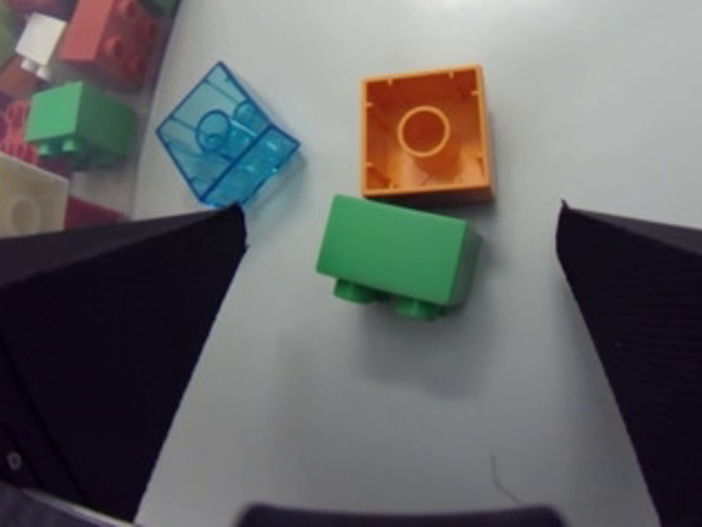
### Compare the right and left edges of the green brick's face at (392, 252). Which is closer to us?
The right edge.

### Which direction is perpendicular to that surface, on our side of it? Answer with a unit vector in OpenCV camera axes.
[-0.34, -0.05, -0.94]

